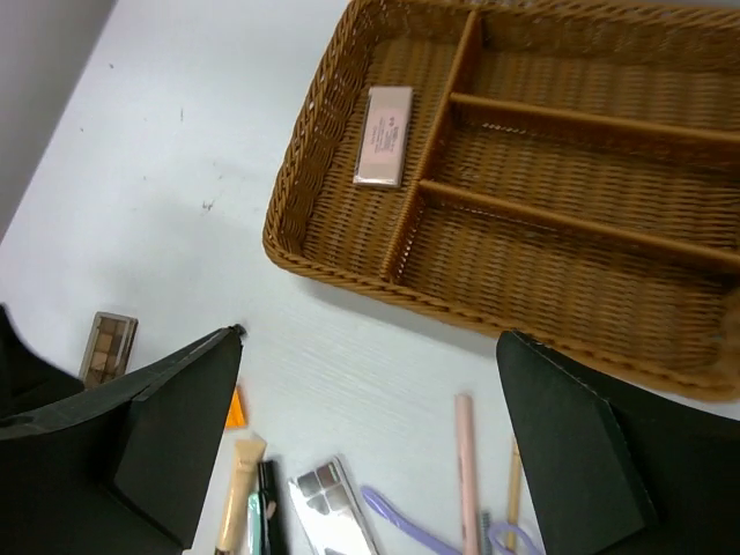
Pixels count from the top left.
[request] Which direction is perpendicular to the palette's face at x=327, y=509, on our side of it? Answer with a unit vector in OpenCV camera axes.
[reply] (-0.26, -0.17, -0.95)
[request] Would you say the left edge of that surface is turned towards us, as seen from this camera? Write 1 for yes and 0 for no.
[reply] 0
